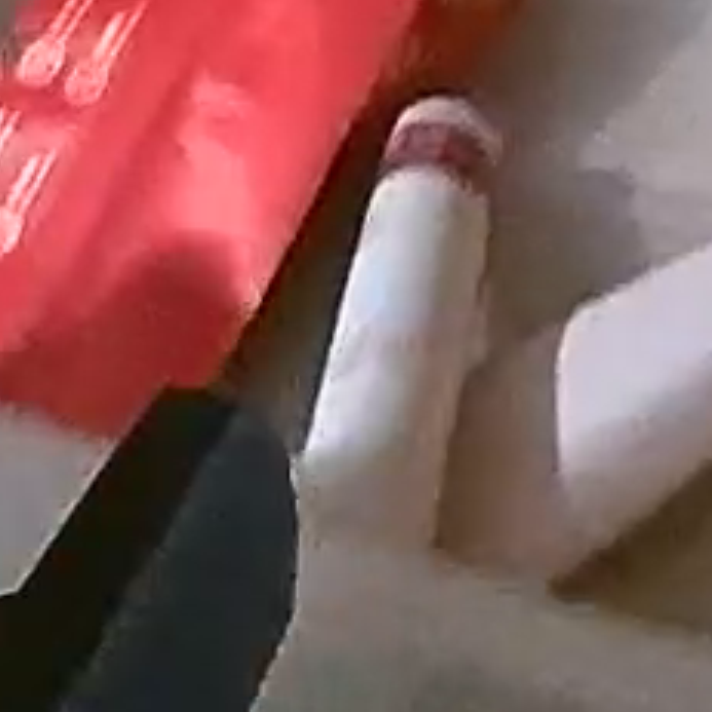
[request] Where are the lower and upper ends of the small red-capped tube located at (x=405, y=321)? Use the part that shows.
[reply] (x=358, y=543) and (x=455, y=100)
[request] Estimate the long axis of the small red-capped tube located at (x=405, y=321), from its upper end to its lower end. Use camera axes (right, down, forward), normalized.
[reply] (-0.18, 0.73, -0.66)
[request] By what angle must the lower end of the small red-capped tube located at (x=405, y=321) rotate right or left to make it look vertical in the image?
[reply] Turn it right by 12°
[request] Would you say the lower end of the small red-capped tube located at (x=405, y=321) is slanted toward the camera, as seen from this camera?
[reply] Yes
